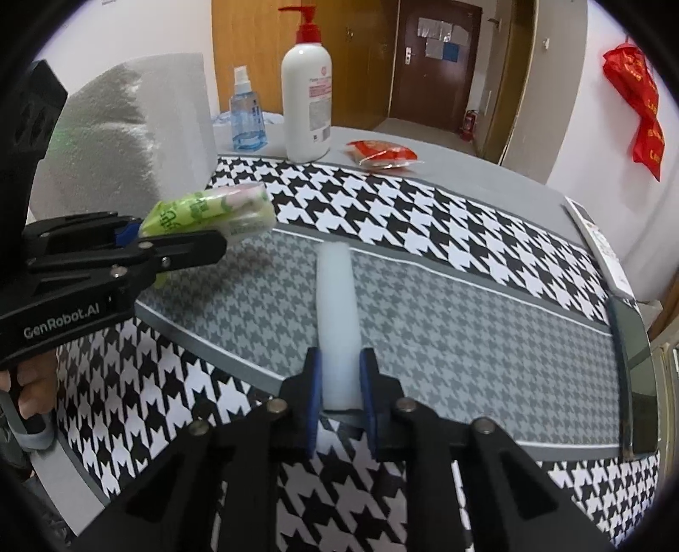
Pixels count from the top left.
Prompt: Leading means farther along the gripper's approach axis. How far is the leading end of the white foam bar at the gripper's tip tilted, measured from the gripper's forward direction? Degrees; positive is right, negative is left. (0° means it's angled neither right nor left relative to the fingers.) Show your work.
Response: Ends: upper [331, 241]; lower [345, 410]
Axis, lower to upper (right, down, forward): x=-0.07, y=-0.74, z=0.67
Fingers: x=0.00, y=-0.21, z=0.98
Result: -5

